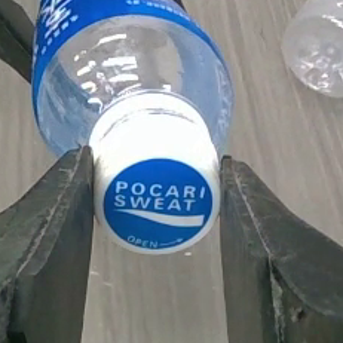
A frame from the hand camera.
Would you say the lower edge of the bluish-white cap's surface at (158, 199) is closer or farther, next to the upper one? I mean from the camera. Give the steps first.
Normal (right, down, forward): x=0.08, y=0.40, z=-0.91
Result: Farther
